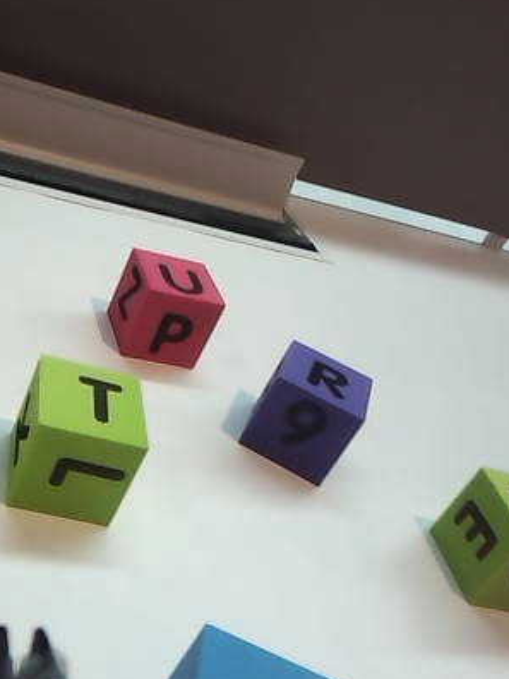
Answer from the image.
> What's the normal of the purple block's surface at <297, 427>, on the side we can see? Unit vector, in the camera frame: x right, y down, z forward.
(-0.20, 0.38, -0.90)
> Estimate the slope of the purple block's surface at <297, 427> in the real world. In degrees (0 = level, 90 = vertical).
89°.
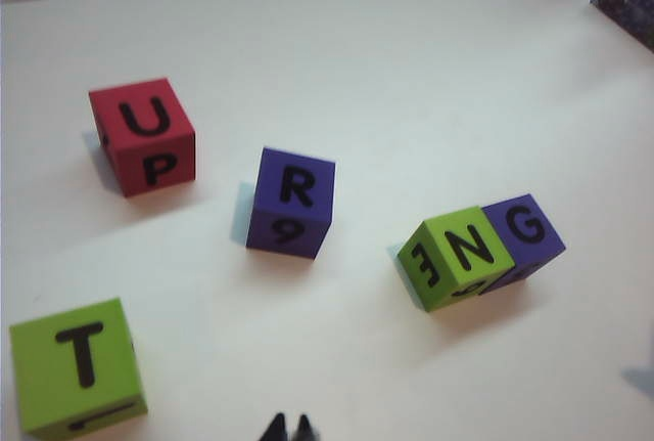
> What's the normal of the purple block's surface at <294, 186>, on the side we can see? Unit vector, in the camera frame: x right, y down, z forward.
(0.23, -0.53, -0.82)
